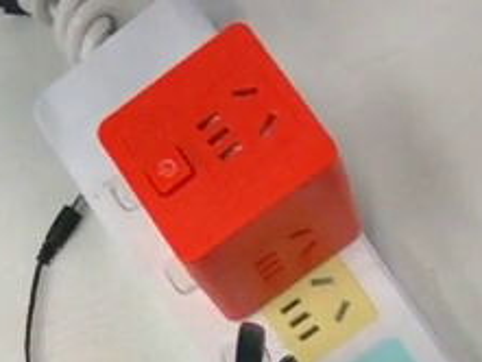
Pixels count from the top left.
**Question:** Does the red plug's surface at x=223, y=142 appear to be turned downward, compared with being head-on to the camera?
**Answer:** no

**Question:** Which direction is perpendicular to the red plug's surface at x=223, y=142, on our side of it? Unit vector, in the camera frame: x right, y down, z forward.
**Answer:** [-0.24, -0.44, -0.86]

